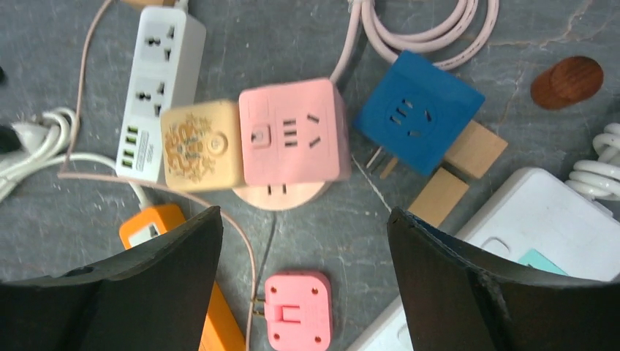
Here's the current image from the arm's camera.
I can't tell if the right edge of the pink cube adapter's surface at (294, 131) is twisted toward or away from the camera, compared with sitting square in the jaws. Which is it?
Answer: Toward.
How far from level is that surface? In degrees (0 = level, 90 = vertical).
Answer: 1°.
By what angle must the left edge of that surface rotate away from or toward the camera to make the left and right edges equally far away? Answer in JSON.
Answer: {"turn": "toward", "degrees": 17}
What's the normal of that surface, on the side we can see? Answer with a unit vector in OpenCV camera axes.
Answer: [-0.24, 0.01, -0.97]
